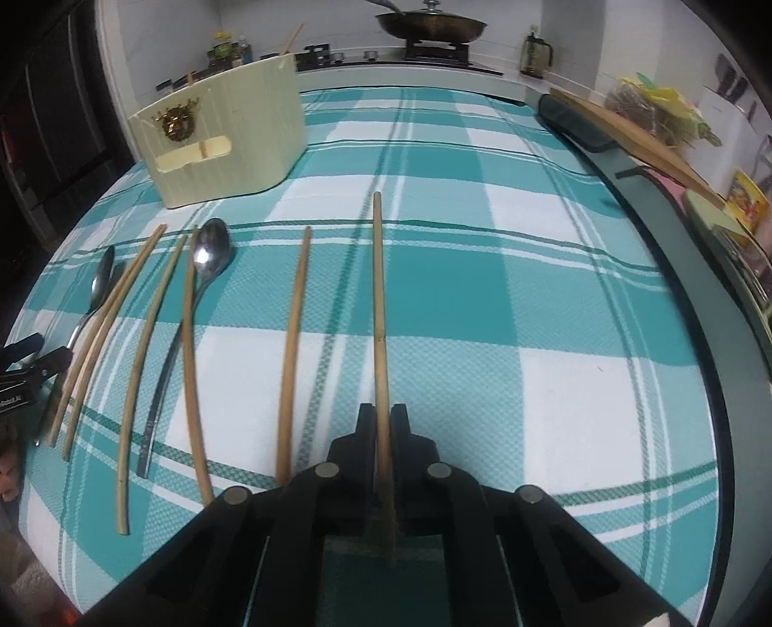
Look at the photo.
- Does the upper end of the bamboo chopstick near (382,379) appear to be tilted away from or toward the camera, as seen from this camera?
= away
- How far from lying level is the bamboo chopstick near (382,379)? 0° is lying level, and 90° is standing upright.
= 1 degree
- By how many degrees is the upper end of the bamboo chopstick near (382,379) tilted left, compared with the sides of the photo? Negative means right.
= 2
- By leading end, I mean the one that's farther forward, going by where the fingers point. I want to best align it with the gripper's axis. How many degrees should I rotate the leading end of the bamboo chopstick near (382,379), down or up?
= turn it 42 degrees down
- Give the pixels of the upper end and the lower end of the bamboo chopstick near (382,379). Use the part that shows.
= (375,192) and (389,565)
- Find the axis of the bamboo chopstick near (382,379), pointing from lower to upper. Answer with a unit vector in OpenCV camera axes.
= [-0.04, -0.80, 0.60]
